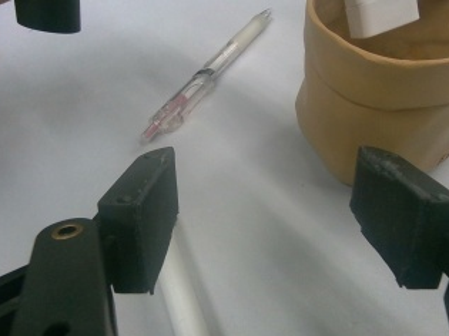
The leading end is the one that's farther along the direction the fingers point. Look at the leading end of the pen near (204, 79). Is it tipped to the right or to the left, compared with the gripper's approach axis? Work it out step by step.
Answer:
Ends: upper (269, 10); lower (143, 144)
Axis, lower to upper (right, down, forward): [0.55, -0.74, 0.39]
Fingers: [0.05, -0.30, 0.95]
Result: right
